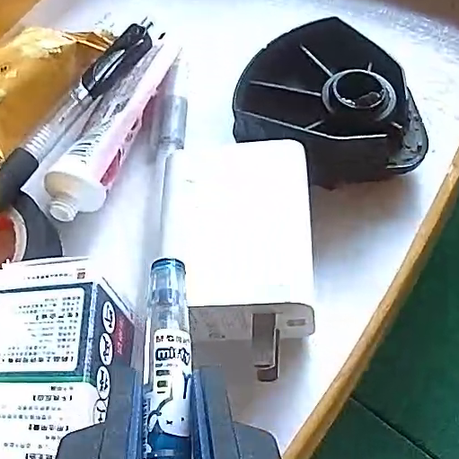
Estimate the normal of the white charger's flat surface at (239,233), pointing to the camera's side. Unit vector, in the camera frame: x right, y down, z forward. x=-0.12, y=-0.53, z=-0.84
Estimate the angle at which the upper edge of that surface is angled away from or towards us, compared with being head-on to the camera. 32 degrees away from us.
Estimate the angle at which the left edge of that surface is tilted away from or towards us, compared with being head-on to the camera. 7 degrees away from us.
